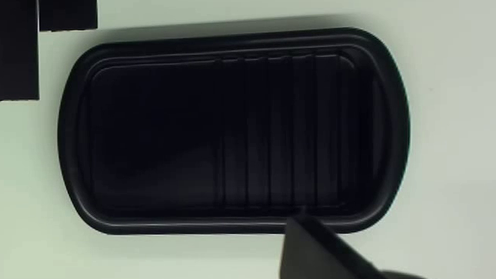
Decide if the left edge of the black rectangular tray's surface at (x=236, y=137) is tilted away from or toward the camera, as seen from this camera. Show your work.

Normal (right, down, forward): (0.18, 0.03, -0.98)
Result: Toward the camera.

